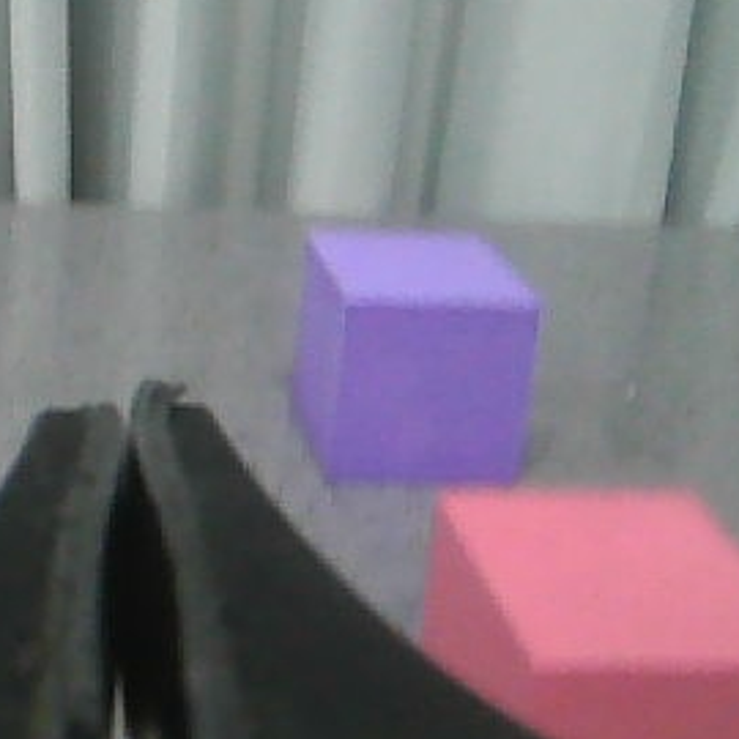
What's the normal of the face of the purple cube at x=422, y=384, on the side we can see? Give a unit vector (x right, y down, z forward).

[0.21, 0.40, -0.89]

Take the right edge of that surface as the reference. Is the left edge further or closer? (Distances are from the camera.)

closer

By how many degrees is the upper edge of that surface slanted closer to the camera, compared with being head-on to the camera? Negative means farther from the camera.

25

